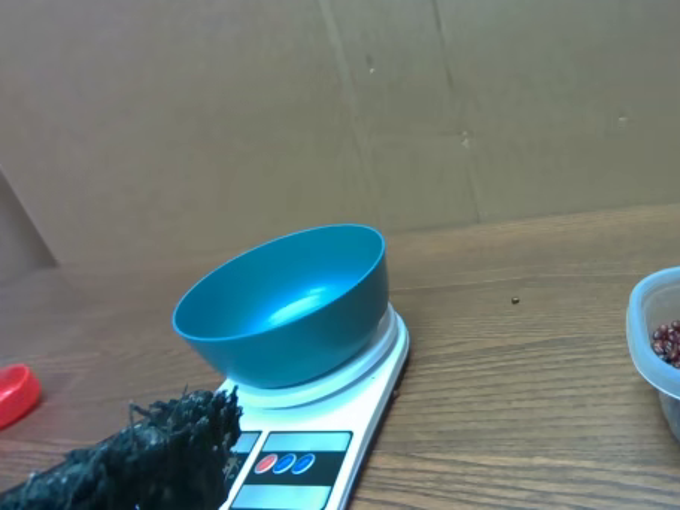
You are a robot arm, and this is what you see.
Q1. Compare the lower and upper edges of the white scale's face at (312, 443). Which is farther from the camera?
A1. the upper edge

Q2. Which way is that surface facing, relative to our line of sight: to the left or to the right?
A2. to the left

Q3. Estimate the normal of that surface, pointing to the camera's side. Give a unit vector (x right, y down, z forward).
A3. [-0.34, -0.82, -0.46]

